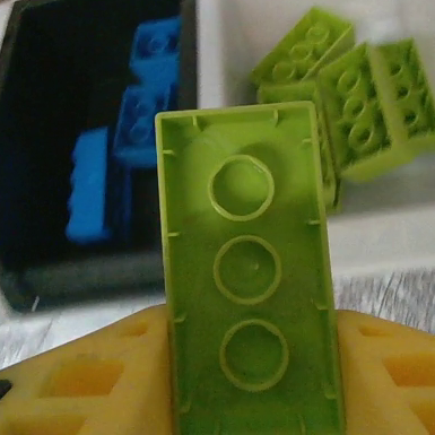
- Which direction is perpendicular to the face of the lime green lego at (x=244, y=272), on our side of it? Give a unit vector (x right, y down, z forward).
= x=-0.04, y=-0.06, z=-1.00
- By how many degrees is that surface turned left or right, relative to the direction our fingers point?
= 2° right
